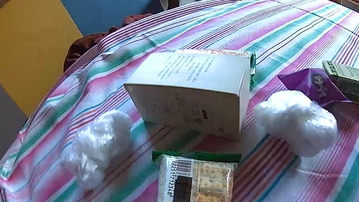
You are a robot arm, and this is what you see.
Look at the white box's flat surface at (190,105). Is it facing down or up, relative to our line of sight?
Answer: down
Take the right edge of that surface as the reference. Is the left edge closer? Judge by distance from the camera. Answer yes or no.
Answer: no
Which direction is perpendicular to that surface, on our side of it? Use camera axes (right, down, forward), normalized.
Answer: (-0.39, 0.68, -0.62)
